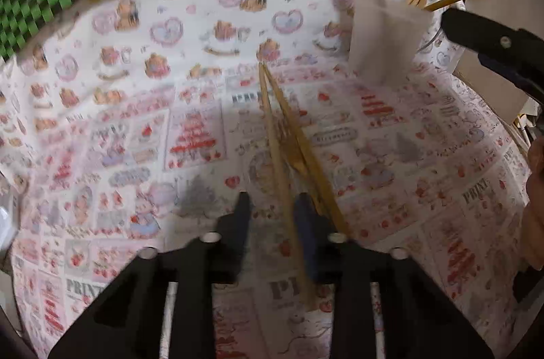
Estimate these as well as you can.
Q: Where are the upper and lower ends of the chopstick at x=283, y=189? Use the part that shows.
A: x=257, y=66 and x=308, y=311
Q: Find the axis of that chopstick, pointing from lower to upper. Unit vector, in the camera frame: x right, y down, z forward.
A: [-0.16, -0.88, 0.45]
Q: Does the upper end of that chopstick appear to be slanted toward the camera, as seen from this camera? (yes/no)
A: no
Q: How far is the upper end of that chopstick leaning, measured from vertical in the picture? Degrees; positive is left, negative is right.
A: 12
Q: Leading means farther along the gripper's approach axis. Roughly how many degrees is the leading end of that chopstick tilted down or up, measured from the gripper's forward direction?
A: 38° up
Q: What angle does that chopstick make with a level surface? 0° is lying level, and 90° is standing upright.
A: 1°
